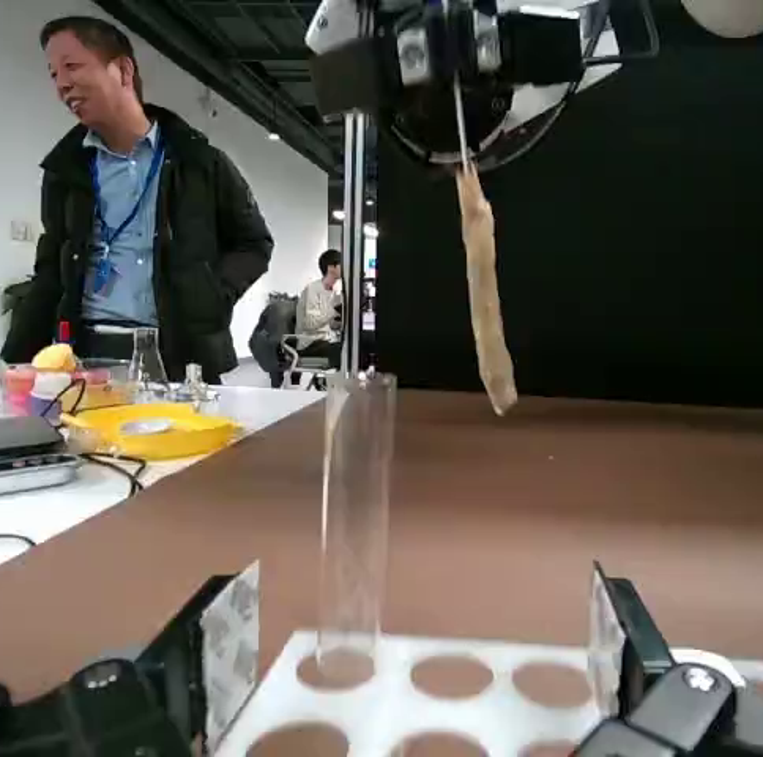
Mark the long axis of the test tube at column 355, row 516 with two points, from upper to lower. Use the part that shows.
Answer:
column 361, row 370 and column 349, row 675
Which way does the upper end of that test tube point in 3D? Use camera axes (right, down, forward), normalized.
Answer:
[0.05, -0.99, -0.16]
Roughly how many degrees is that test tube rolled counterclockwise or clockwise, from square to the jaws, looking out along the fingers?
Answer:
4° clockwise.
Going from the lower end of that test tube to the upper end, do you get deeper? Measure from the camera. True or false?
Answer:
False.
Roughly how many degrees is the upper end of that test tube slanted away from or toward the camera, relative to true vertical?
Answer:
2° toward the camera.
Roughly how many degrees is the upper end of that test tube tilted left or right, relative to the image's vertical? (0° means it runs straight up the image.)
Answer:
2° right.
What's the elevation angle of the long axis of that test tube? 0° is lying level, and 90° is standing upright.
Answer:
88°.
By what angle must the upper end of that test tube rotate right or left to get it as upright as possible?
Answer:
Turn it 1° left.
